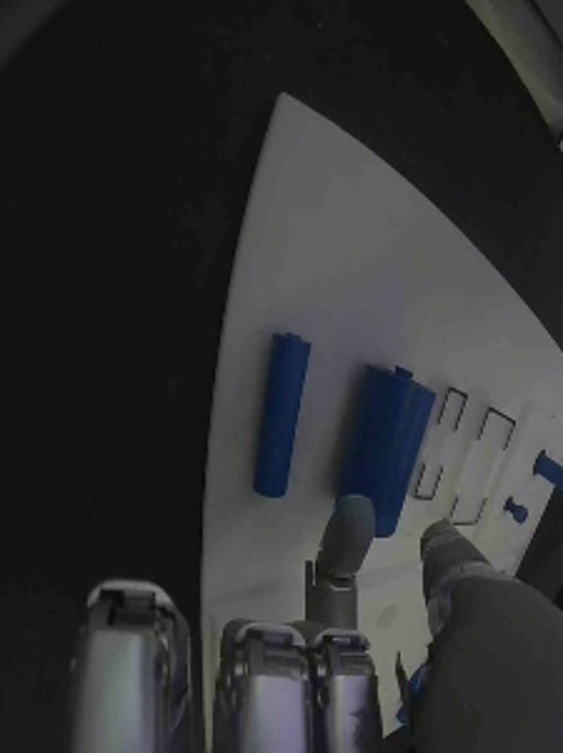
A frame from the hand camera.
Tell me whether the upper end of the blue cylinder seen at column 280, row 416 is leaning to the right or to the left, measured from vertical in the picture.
Right
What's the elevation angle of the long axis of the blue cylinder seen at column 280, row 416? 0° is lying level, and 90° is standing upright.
1 degree
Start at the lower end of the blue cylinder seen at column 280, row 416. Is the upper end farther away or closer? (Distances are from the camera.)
Closer
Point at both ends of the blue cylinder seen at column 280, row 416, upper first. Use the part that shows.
column 296, row 335 and column 267, row 496
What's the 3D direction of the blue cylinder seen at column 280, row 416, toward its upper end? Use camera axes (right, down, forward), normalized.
x=0.21, y=-0.97, z=-0.13
